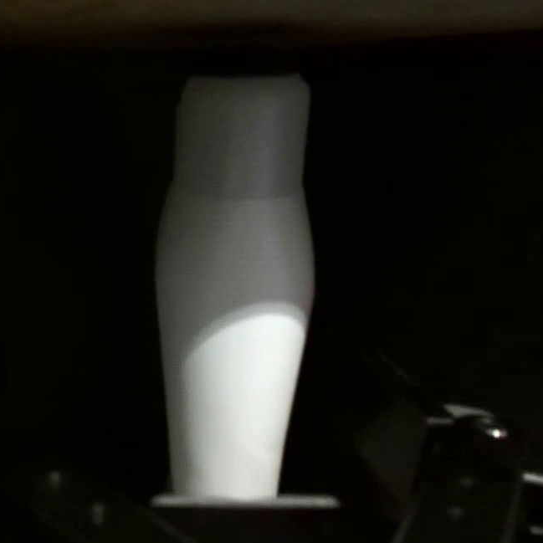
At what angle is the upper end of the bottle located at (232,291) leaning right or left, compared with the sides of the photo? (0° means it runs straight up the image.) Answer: 3 degrees right
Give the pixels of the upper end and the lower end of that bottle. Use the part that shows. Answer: (243,76) and (222,502)
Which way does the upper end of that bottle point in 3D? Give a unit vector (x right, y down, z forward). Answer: (0.04, -1.00, 0.02)
